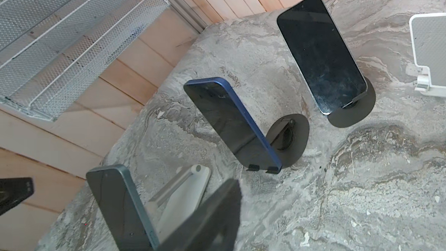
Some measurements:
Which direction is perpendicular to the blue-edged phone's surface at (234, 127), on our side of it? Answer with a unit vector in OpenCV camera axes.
[-0.57, 0.71, -0.42]
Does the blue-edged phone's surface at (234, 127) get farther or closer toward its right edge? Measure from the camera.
closer
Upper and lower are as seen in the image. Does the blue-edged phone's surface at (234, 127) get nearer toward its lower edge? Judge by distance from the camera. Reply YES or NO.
NO
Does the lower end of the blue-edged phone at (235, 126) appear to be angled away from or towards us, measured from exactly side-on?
away
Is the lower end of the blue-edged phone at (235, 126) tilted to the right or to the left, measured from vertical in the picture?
right
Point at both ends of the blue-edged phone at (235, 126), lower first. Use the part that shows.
(273, 177) and (197, 74)
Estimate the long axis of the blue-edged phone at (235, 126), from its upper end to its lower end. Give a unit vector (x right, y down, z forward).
[0.56, 0.70, 0.45]
